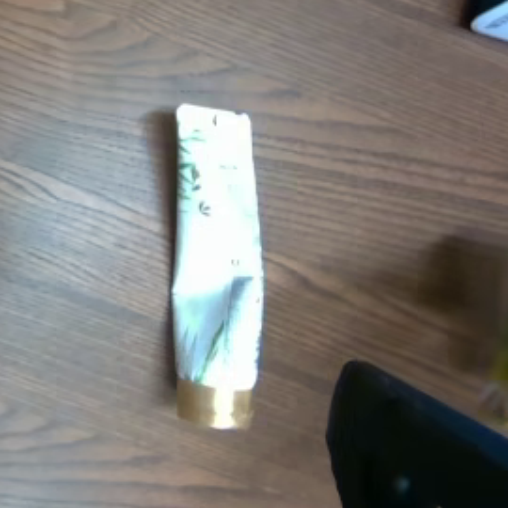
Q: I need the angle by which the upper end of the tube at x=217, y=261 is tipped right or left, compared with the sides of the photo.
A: 0 degrees
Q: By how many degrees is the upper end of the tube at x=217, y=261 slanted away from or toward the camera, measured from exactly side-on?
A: toward the camera by 2 degrees
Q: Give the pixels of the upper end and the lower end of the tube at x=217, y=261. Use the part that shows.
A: x=217, y=105 and x=216, y=427
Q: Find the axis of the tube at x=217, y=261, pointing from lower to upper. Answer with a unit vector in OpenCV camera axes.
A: [0.02, -1.00, -0.02]
